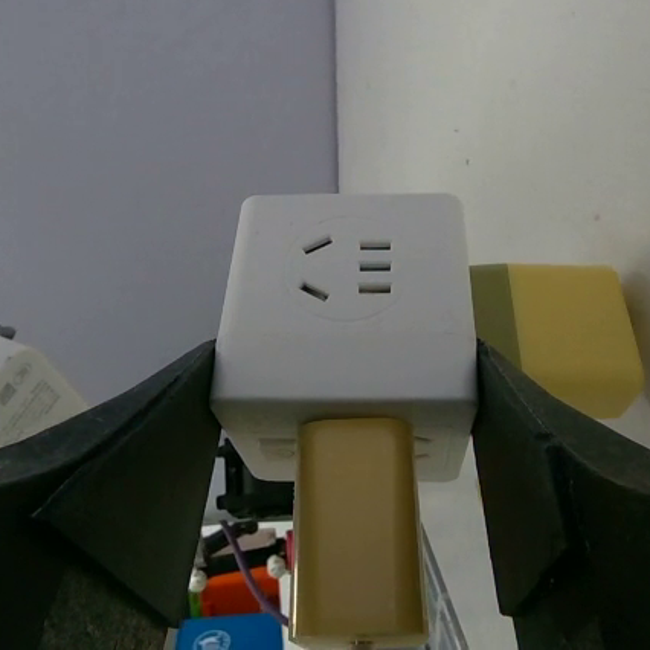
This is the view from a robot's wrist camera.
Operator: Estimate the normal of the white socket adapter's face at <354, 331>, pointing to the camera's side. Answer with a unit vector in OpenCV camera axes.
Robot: [-0.04, -0.51, -0.86]
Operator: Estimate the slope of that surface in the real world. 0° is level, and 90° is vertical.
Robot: 85 degrees
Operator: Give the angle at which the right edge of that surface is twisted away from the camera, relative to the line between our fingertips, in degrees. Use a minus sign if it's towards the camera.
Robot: 1
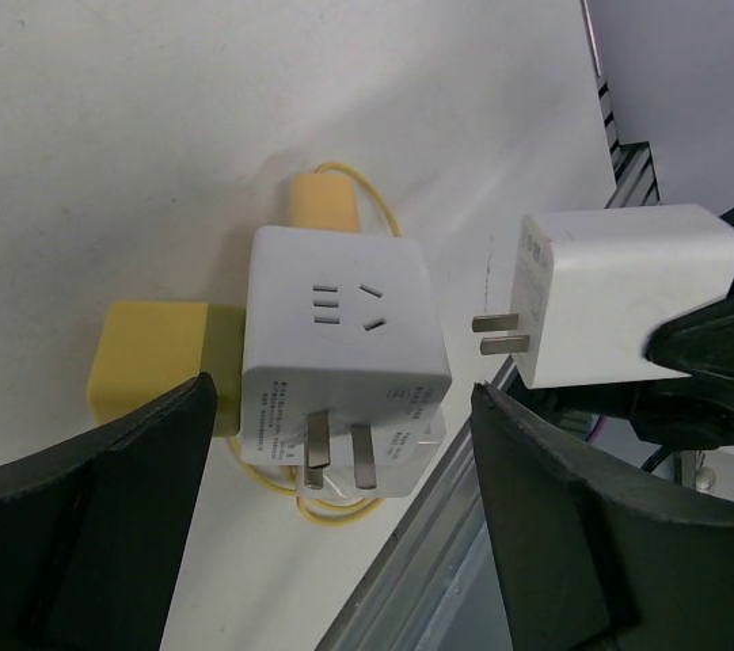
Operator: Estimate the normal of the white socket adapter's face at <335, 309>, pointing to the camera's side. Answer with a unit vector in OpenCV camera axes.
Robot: [0.18, -0.62, -0.77]
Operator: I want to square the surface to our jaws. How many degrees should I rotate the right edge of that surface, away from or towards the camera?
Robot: Turn it towards the camera by 10 degrees
